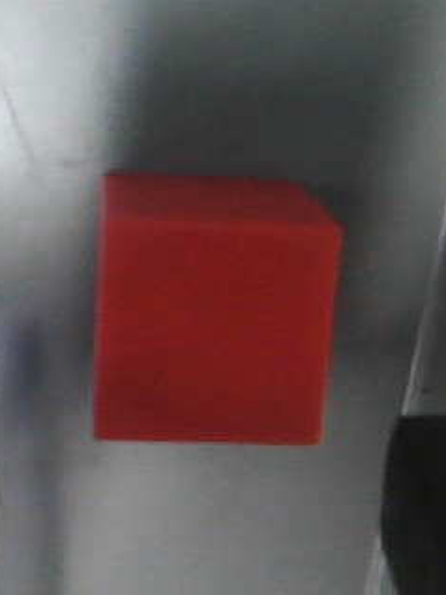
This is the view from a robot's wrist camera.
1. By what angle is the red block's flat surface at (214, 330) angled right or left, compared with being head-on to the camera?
5° right
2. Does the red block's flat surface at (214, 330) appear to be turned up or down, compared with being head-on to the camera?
down
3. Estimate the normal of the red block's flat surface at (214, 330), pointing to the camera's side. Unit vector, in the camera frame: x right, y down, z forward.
[0.09, 0.23, -0.97]
